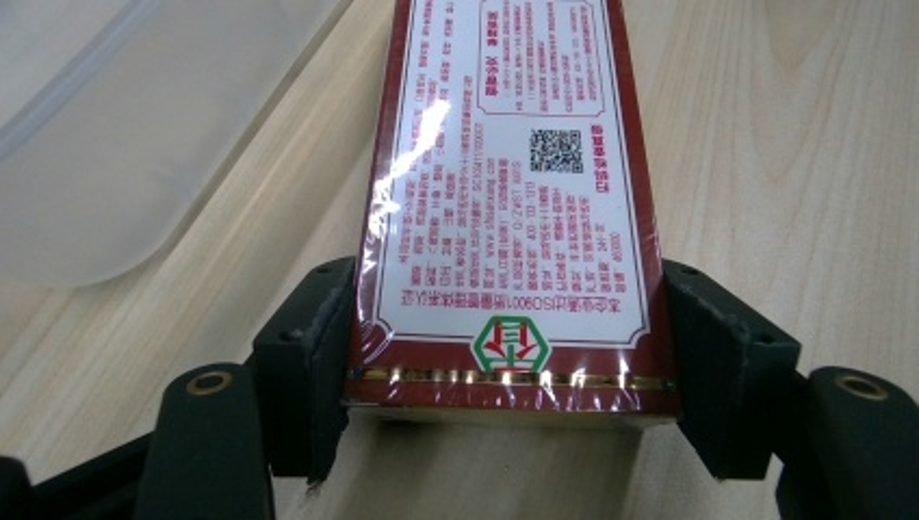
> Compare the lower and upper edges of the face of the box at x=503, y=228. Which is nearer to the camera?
The lower edge.
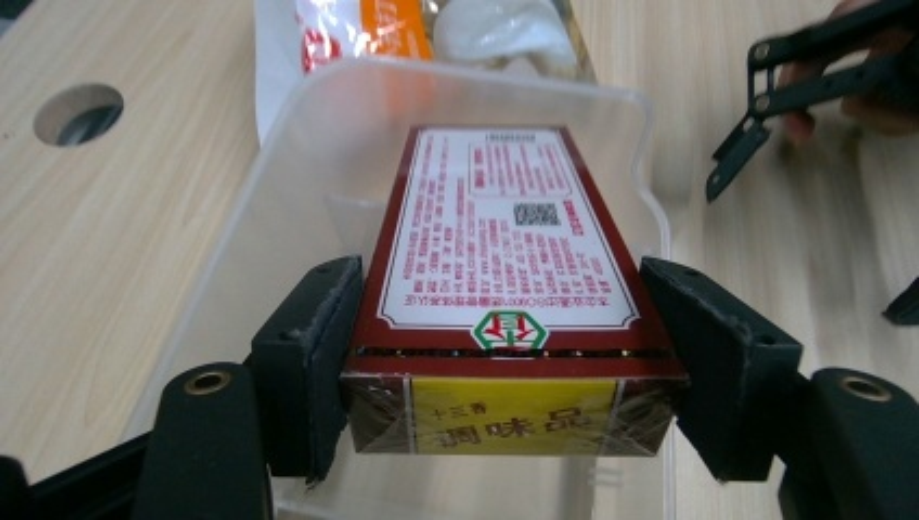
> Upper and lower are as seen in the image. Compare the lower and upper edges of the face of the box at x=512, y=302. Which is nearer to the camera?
The lower edge.
